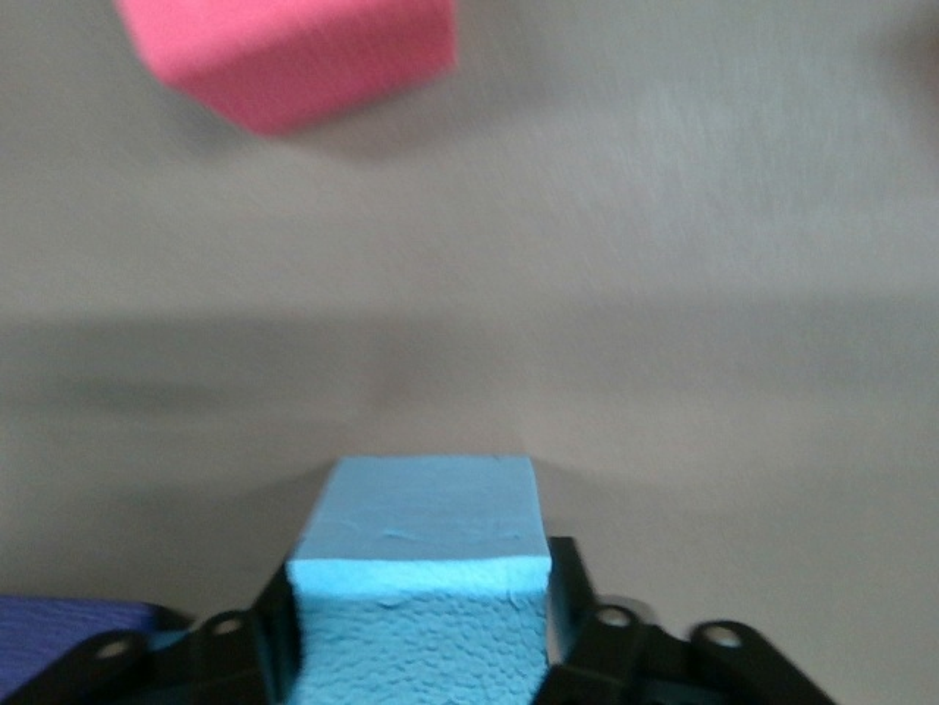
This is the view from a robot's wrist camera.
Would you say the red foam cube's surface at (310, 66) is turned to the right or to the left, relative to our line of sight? to the right
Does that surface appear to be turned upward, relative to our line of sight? no
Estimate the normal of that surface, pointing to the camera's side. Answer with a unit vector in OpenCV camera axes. [0.32, 0.93, 0.17]
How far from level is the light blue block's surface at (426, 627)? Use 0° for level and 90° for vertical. 6 degrees
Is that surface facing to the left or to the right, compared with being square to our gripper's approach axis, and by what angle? to the right by 3 degrees
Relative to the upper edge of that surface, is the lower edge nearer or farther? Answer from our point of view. farther
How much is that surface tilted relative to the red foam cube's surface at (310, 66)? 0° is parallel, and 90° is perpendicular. 85 degrees
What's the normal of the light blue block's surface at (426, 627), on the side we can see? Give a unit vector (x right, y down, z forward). [0.05, 0.08, -1.00]
